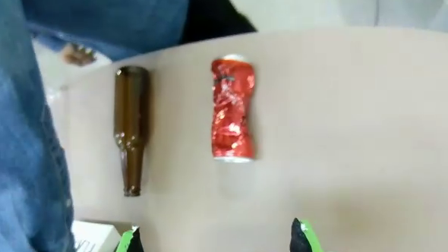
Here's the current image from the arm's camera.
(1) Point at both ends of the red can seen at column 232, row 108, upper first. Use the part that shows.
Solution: column 231, row 54 and column 232, row 162
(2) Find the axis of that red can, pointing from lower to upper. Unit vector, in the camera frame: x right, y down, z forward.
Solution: (0.01, -0.97, 0.24)
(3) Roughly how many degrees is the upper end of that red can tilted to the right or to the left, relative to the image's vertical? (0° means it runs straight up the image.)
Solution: 0 degrees
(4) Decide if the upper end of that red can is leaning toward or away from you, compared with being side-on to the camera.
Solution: away from me
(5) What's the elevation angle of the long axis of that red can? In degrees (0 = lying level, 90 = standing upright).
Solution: 5 degrees
